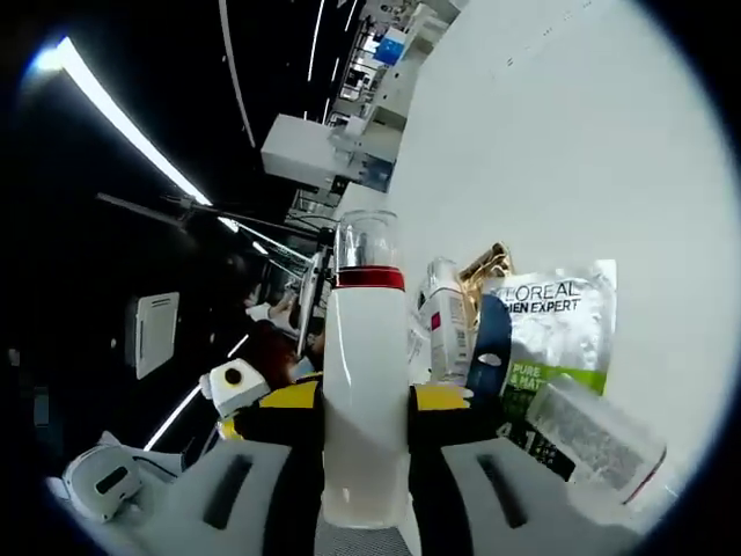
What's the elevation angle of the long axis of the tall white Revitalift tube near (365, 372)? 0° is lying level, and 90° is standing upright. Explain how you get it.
Ends: lower (360, 527); upper (370, 210)
Axis, upper to lower (right, down, forward): (-0.02, 0.96, -0.28)
Up: (-0.93, -0.27, -0.26)
Result: 9 degrees

